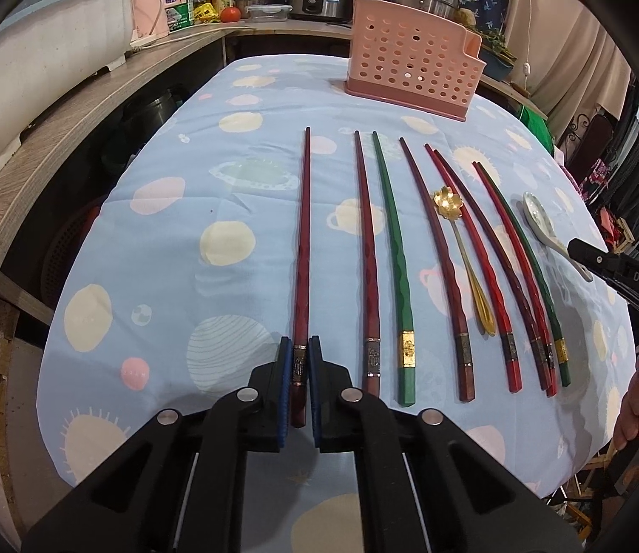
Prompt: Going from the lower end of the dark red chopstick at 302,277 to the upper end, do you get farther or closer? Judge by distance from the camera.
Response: farther

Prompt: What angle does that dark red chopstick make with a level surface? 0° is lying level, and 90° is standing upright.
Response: 1°

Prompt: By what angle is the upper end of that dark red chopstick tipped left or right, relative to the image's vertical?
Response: 2° right

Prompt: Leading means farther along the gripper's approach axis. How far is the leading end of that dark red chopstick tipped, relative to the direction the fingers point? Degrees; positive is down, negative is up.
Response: -45

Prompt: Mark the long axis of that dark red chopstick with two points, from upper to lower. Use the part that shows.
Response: 307,127 and 297,427

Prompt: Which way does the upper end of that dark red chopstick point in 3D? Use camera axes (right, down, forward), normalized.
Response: x=0.00, y=-0.87, z=0.49

